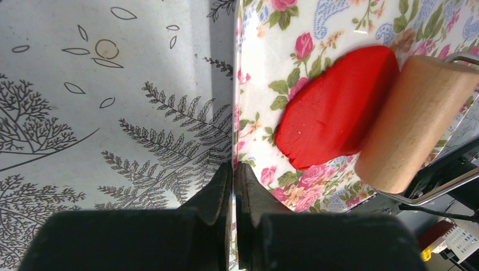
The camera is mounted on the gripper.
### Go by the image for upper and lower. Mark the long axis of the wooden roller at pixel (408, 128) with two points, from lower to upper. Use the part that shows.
(377, 188) and (445, 59)

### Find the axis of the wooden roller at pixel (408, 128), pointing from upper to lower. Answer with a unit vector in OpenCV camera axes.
[-0.11, 0.86, 0.50]

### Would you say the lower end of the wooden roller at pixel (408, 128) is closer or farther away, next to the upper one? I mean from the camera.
farther away

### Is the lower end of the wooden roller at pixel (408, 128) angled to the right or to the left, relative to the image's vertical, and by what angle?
28 degrees to the left

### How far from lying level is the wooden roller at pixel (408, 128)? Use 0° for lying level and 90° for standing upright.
3 degrees

